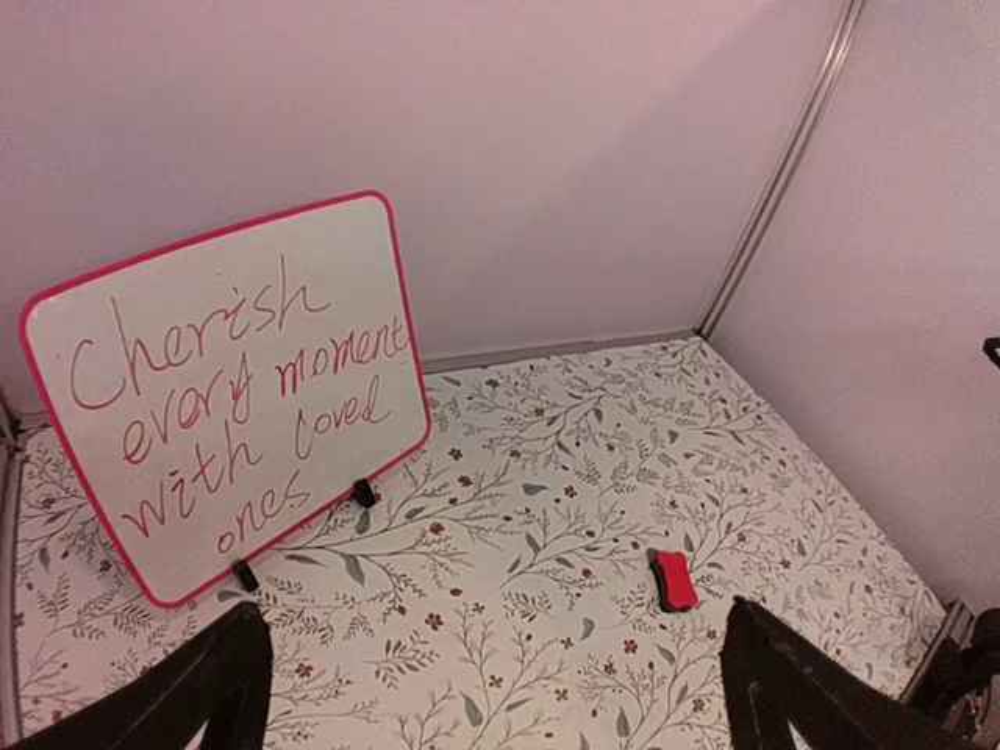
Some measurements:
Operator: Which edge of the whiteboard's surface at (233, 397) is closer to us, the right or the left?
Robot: Left.
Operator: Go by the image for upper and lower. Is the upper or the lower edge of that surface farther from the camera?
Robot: Lower.
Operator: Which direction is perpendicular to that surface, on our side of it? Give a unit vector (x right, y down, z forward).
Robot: x=0.78, y=0.17, z=-0.60
